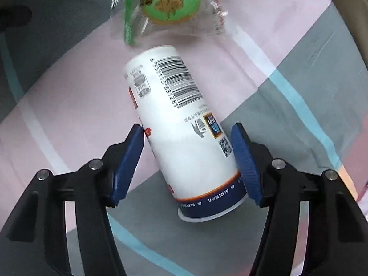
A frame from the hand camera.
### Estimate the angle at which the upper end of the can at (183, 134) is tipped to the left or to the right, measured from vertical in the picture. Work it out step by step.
Ends: upper (146, 50); lower (222, 215)
Result: Left by 25 degrees

